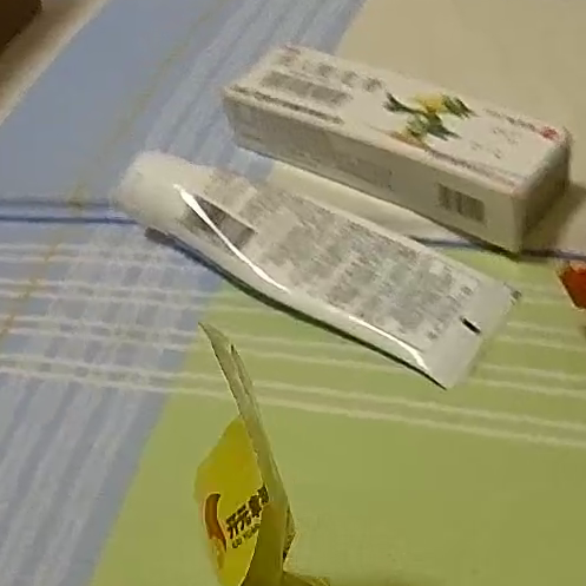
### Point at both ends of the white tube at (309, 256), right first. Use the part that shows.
(491, 348) and (124, 171)

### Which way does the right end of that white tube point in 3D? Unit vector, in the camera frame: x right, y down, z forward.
x=0.83, y=0.42, z=-0.36

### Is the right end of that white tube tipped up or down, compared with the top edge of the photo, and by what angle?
26° down

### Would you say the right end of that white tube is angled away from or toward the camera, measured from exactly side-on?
toward the camera

